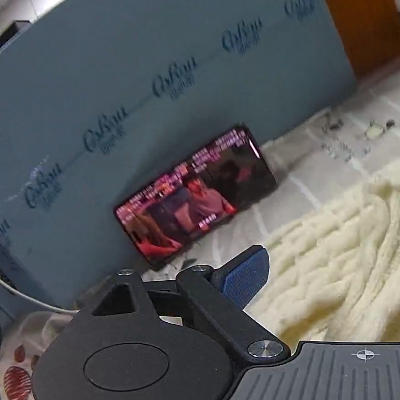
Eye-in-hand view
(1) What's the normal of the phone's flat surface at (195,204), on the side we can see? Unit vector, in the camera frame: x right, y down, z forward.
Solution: x=-0.08, y=0.10, z=-0.99
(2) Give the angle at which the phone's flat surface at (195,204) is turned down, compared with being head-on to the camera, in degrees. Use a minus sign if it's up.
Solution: 6
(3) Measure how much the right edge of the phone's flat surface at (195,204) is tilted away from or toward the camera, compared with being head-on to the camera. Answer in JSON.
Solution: {"direction": "toward", "degrees": 5}
